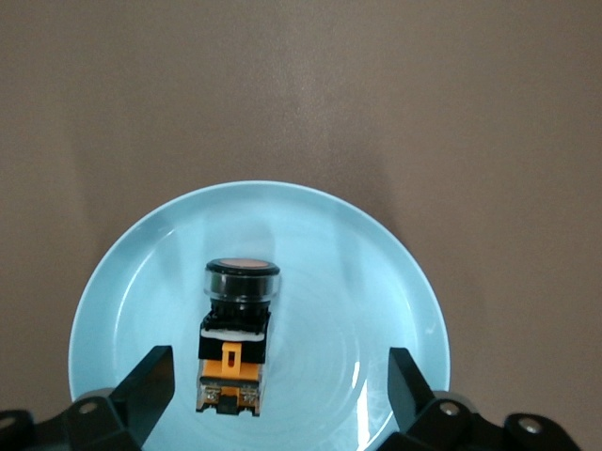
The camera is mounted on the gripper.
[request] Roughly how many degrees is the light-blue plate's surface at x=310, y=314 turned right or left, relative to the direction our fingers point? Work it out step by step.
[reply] Normal (right, down, forward): x=-0.01, y=0.07, z=-1.00
Fingers: x=0.01, y=-0.08, z=1.00
Result: 0°
